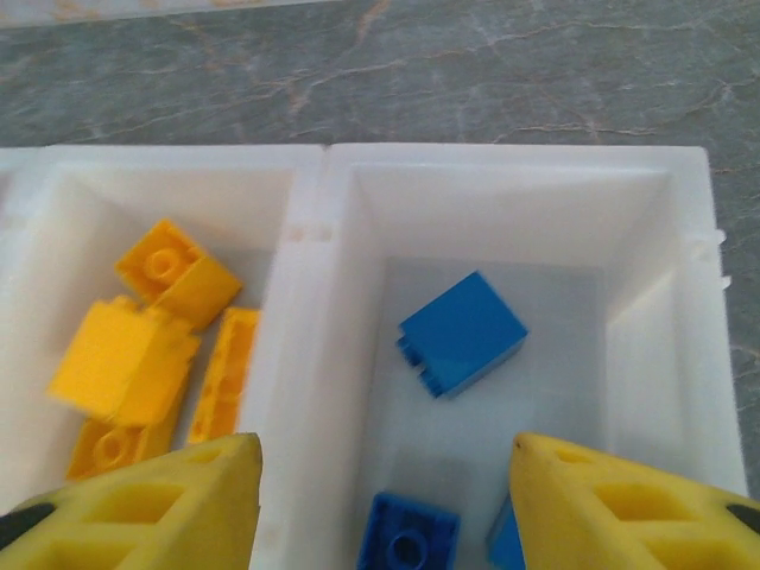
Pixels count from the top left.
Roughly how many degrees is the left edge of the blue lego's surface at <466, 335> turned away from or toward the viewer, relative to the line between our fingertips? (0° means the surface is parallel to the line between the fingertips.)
7 degrees away
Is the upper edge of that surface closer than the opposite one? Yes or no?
no
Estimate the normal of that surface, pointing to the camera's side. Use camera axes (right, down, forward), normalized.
x=-0.13, y=-0.32, z=-0.94
